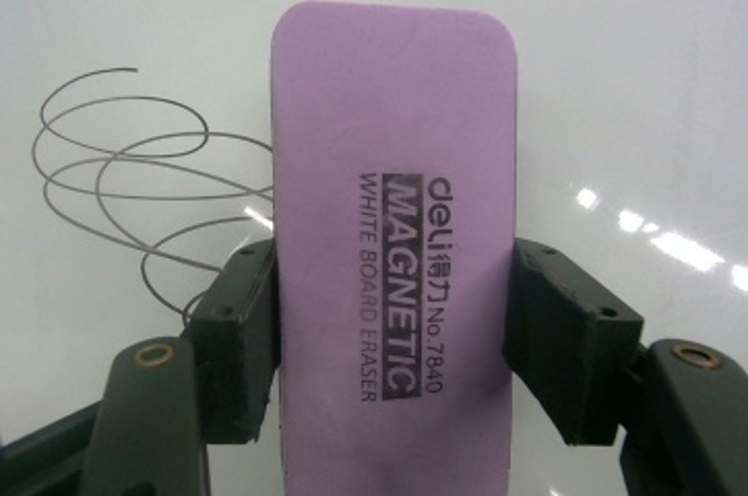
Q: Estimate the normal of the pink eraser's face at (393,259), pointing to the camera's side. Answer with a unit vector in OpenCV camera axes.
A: (0.15, 0.04, -0.99)
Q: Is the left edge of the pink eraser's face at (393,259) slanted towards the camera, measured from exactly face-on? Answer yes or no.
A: Yes
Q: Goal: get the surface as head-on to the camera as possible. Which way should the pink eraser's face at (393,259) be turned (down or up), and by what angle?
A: Turn it 4 degrees up
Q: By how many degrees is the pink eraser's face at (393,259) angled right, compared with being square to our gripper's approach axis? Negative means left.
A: 6
